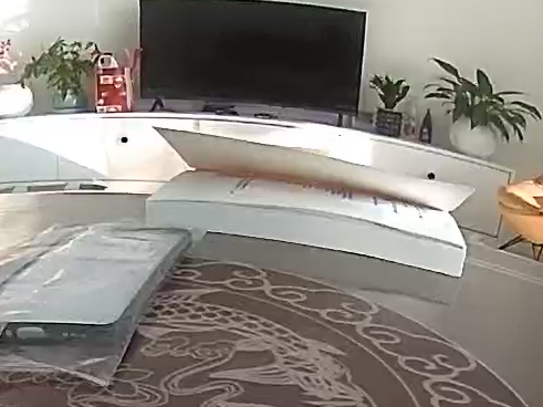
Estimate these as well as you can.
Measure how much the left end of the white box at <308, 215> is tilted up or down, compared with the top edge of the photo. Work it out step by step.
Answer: Ends: left <146, 198>; right <466, 250>
Result: 9° up
